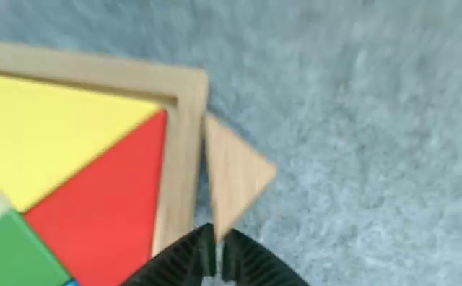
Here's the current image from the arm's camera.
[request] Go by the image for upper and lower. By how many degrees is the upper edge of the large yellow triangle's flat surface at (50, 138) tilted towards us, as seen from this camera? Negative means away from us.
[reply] 3
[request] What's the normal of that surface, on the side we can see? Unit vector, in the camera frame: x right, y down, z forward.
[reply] (-0.03, 0.05, -1.00)
